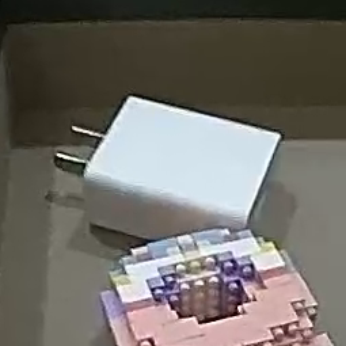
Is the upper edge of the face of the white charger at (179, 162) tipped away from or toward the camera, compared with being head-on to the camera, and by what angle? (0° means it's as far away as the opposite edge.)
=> Away by 44 degrees.
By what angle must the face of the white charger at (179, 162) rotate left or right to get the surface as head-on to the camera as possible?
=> Turn it left by 1 degree.
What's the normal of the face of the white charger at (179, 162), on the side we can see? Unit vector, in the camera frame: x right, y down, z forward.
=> (0.01, -0.68, -0.73)
